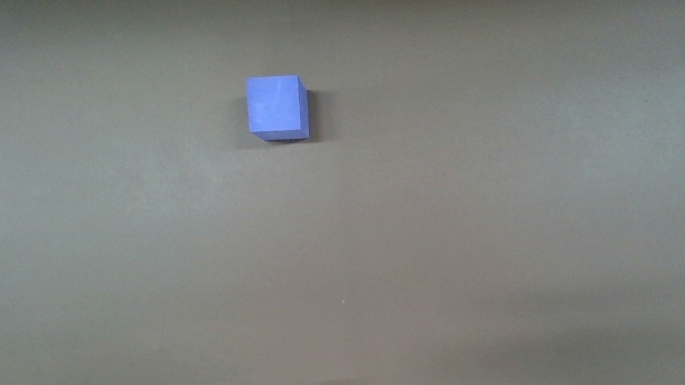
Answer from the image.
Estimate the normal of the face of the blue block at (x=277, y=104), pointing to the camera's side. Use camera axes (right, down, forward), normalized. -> (-0.08, -0.03, -1.00)
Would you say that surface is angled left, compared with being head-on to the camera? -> yes
